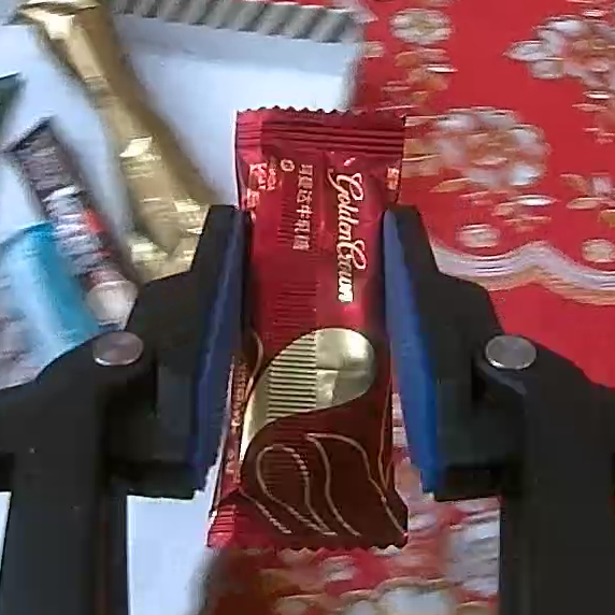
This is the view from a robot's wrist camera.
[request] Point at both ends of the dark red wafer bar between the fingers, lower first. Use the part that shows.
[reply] 306,552 and 315,111
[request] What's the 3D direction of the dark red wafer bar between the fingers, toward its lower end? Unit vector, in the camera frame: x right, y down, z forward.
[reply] (-0.02, 0.98, -0.20)
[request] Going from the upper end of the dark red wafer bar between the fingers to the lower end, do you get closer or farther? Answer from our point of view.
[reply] Closer.
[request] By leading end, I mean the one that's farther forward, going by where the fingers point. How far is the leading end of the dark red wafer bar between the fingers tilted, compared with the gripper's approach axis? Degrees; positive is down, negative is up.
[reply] -42
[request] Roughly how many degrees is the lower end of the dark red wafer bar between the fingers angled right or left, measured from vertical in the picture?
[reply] Left by 1 degree.
